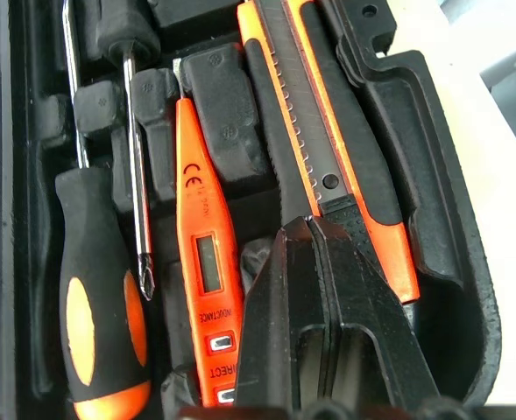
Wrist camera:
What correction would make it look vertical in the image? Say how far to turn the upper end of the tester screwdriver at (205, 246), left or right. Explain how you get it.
Ends: upper (187, 97); lower (225, 404)
Result: turn it right by 7 degrees
